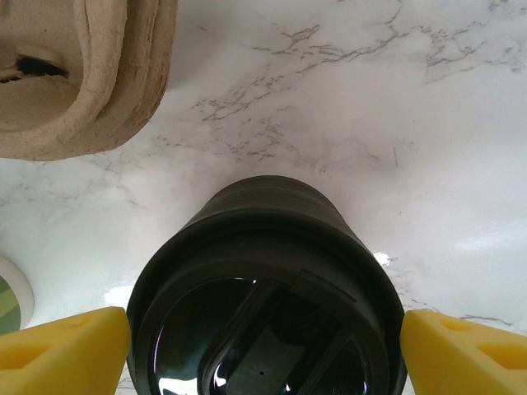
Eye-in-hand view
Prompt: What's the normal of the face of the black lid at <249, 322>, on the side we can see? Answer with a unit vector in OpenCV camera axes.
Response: x=-0.09, y=0.18, z=-0.98

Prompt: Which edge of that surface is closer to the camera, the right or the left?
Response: right

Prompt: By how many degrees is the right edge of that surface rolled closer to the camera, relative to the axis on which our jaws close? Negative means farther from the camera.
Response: 5

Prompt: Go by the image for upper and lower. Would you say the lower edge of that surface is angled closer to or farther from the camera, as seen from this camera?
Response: farther

